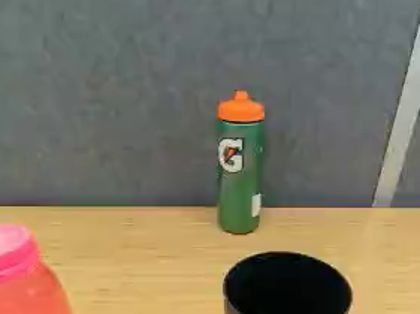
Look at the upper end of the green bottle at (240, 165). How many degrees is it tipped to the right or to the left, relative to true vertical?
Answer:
2° to the right.
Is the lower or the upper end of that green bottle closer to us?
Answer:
The upper end.
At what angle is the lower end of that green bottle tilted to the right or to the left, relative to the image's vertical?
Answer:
3° to the left.
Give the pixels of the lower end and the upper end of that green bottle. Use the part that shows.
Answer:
(237, 232) and (245, 90)
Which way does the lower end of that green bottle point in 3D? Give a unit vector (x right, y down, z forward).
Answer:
[-0.02, 0.95, 0.30]
